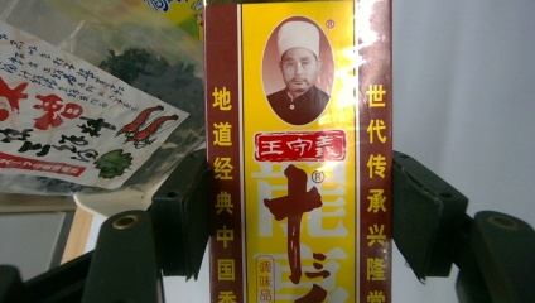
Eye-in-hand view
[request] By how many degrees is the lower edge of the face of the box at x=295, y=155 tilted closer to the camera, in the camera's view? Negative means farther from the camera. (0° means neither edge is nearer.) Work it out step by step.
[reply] Normal (right, down, forward): (-0.06, 0.03, -1.00)
Result: -2
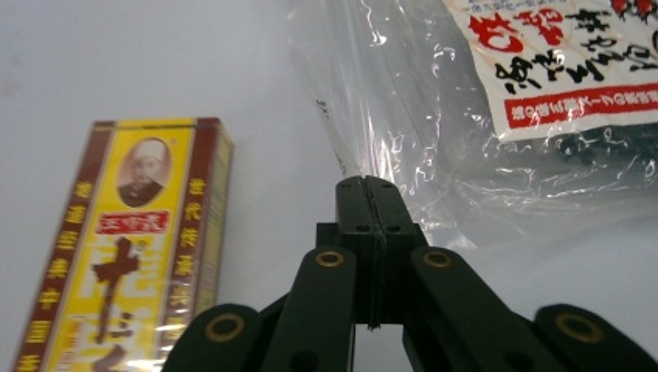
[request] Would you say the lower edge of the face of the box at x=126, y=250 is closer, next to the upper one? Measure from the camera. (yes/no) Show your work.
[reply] Normal (right, down, forward): (-0.01, -0.41, -0.91)
Result: yes
